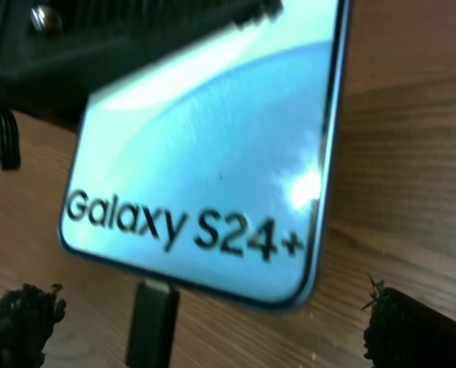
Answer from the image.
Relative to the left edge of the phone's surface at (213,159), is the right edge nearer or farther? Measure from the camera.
nearer

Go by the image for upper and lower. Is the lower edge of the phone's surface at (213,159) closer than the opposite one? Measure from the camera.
yes

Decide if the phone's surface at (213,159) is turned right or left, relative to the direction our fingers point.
left

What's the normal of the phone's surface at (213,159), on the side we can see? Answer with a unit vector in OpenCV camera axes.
x=-0.39, y=-0.19, z=-0.90

